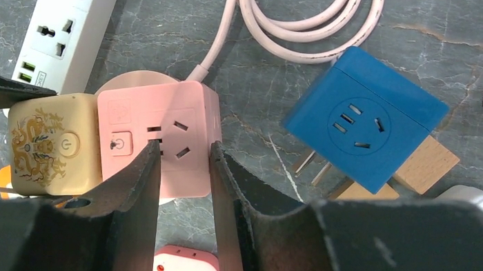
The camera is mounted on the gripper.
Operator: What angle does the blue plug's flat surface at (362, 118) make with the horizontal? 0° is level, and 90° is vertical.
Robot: 1°
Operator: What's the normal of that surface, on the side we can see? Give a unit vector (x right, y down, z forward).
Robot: x=-0.05, y=0.03, z=-1.00
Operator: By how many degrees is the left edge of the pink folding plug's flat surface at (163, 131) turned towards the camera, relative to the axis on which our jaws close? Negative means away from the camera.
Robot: -8
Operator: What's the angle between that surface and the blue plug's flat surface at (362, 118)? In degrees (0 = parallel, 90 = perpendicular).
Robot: 5°
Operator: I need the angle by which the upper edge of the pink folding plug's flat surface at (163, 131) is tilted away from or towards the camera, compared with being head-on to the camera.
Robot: 0°
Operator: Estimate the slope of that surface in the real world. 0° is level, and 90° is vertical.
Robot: 5°
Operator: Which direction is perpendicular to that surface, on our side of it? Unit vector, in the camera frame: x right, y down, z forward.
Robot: x=0.03, y=0.02, z=-1.00
